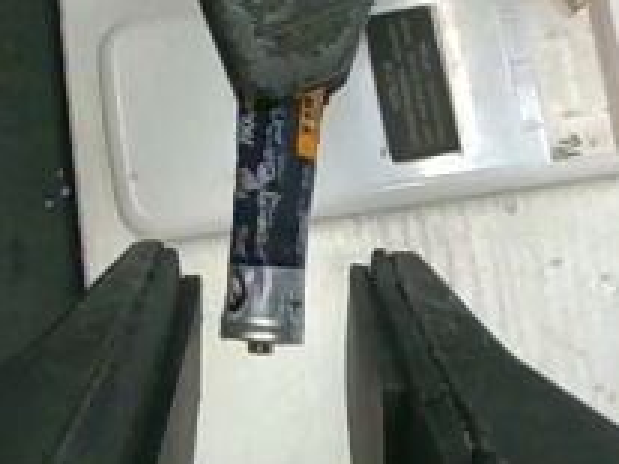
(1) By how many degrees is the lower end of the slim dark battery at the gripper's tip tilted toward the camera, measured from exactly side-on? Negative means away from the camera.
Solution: 4
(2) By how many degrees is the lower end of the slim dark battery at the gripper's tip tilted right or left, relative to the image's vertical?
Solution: Left by 3°
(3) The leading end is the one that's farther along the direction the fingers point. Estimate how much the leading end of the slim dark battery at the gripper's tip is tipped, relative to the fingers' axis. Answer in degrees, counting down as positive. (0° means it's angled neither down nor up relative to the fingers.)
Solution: -31
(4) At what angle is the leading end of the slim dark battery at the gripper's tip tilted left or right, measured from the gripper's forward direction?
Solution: Right by 4°
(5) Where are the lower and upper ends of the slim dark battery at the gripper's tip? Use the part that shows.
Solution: (263, 352) and (278, 87)
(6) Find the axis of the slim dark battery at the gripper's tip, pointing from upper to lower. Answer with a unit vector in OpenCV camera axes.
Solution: (-0.05, 1.00, -0.07)
